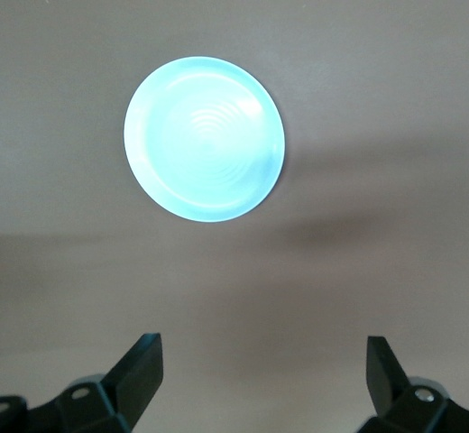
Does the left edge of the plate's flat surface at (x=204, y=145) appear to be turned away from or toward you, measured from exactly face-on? Away from me.
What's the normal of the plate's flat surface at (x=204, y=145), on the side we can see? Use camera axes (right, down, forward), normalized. [-0.19, 0.25, -0.95]
